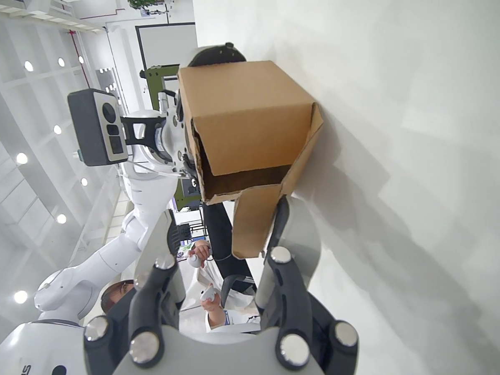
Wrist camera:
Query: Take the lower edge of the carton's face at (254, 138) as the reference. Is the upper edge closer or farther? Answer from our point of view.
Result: closer
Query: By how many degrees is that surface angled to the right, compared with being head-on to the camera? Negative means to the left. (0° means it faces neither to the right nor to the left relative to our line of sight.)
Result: 19
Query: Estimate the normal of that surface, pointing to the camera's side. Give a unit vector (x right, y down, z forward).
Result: (0.29, 0.49, -0.82)
